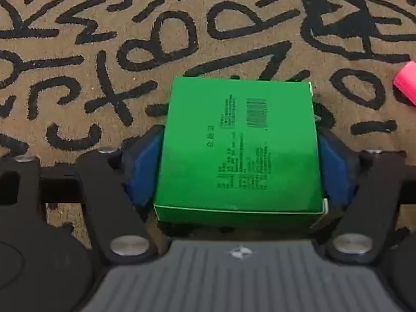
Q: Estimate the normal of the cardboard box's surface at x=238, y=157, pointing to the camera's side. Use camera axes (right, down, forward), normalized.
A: [-0.04, -0.46, -0.89]
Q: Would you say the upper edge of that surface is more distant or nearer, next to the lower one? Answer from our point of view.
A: More distant
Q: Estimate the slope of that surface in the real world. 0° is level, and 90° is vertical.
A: 2 degrees
